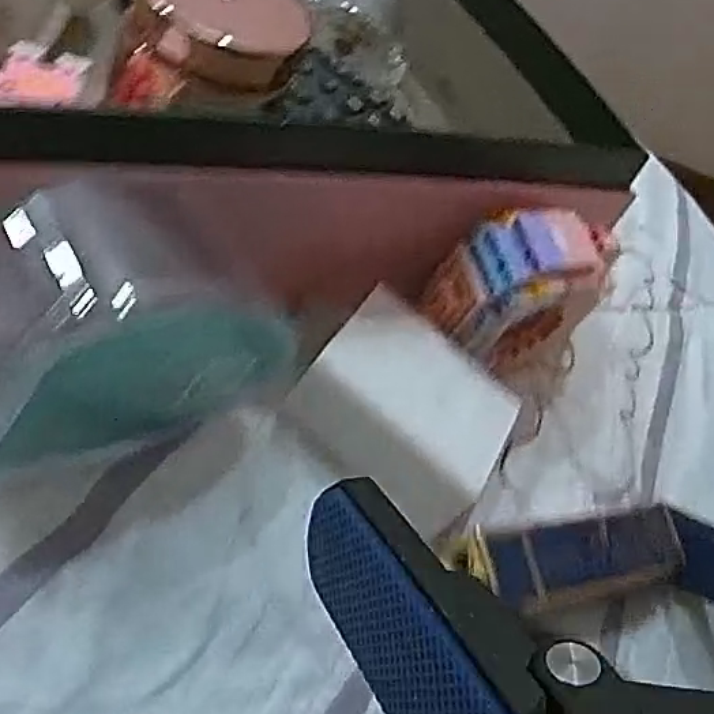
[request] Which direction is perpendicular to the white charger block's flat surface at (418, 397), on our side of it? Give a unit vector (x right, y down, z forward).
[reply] [0.48, -0.57, -0.67]
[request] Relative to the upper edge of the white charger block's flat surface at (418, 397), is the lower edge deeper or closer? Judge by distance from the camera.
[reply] Closer
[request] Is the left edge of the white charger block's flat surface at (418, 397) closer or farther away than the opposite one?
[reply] Closer
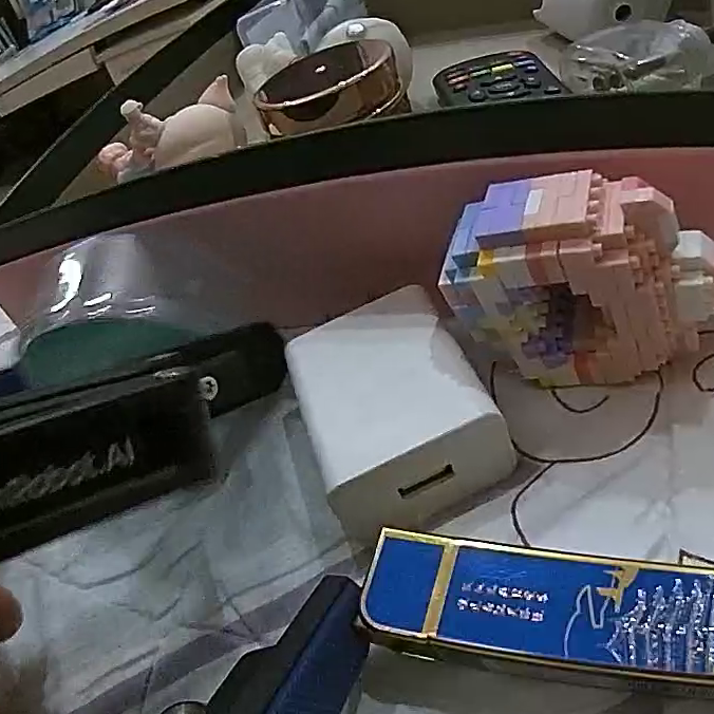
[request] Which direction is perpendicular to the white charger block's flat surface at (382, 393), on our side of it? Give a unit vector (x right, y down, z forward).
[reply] [-0.35, -0.66, -0.66]
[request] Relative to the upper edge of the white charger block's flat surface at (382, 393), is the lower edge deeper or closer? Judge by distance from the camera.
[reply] Closer
